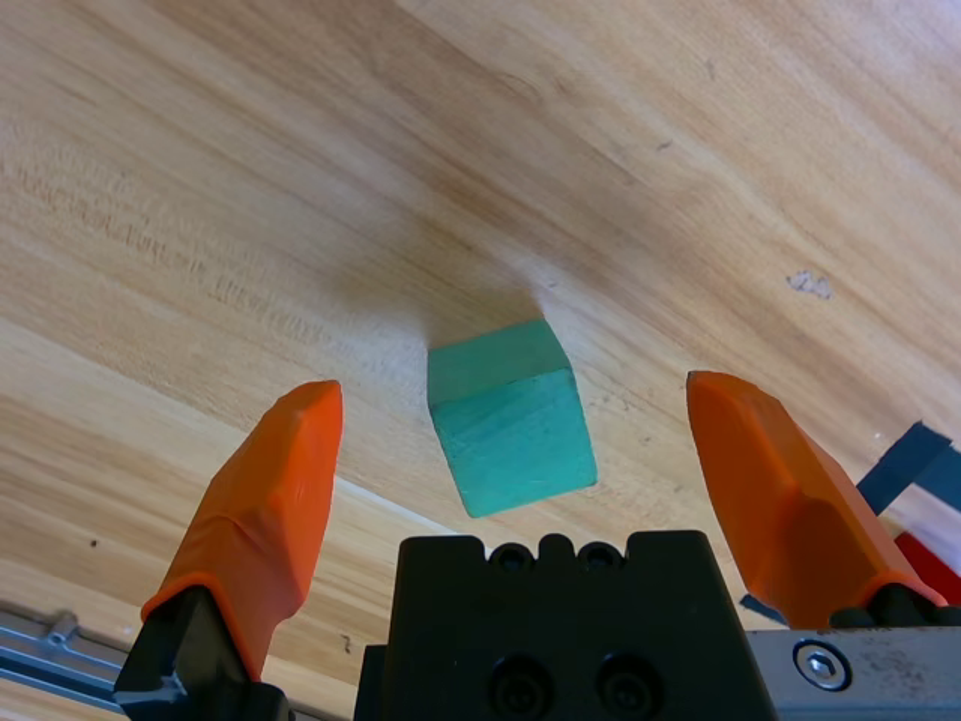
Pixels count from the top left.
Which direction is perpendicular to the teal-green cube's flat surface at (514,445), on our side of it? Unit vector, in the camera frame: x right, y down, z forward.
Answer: (0.08, 0.37, -0.93)
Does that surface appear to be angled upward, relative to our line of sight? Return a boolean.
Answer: false
